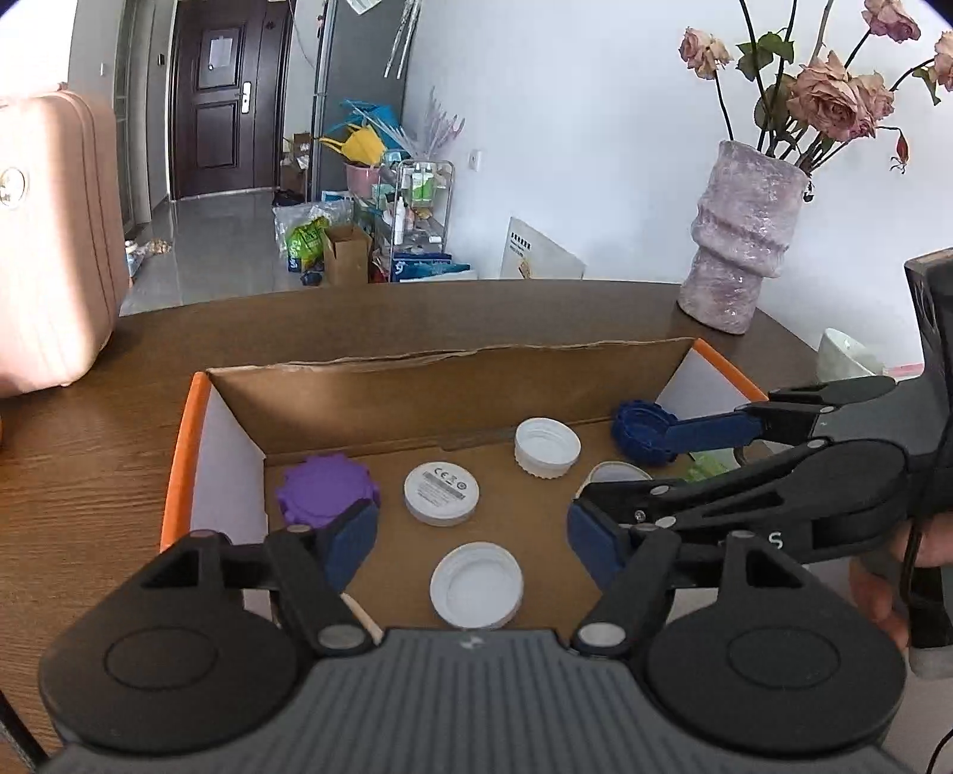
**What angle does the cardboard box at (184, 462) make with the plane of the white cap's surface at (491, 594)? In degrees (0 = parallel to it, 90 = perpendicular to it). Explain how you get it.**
Ends: upper (203, 373); lower (172, 553)
Axis, lower to upper (right, down, forward): [-0.33, -0.59, 0.73]
Other normal: [0.11, -0.80, -0.59]
Result: 1°

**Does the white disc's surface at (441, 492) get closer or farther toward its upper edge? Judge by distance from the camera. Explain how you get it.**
Normal (right, down, forward): [0.15, -0.75, -0.65]
Result: farther

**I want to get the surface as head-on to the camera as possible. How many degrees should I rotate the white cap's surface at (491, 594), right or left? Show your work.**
Normal (right, down, forward): [0.11, -0.80, -0.59]
Result: turn it left by 9°

